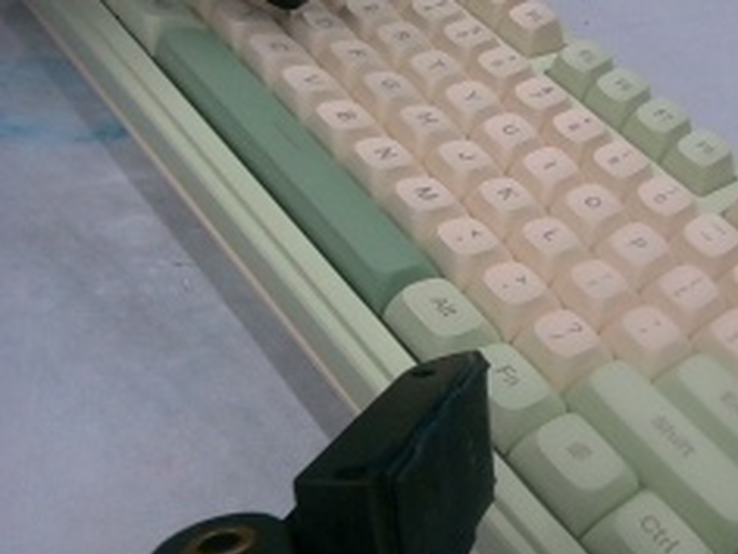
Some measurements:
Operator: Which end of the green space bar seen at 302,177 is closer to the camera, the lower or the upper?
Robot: lower
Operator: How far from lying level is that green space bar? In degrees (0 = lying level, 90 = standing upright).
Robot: 0 degrees
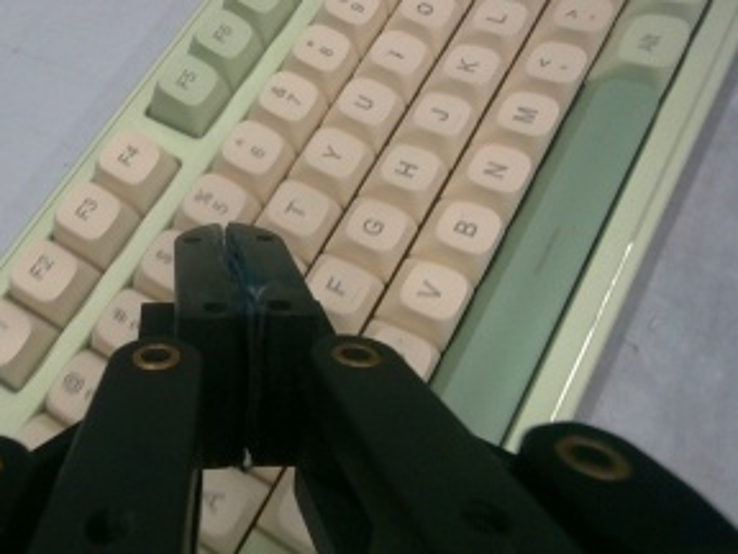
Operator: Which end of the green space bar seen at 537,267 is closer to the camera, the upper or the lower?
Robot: lower
